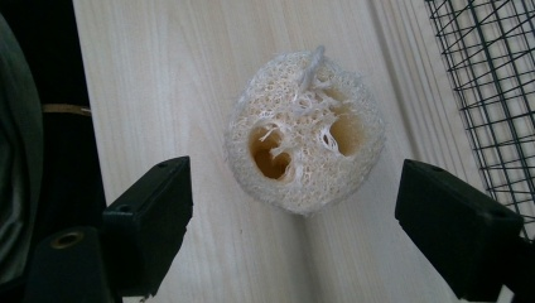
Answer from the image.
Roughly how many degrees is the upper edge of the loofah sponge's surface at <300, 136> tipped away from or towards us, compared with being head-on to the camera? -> 3 degrees away.
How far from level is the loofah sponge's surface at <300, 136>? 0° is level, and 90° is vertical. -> 6 degrees.
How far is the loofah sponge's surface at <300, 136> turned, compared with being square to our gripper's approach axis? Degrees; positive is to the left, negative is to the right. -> 2
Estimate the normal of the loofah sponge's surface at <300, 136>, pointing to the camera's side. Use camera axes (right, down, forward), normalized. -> x=-0.02, y=-0.01, z=-1.00
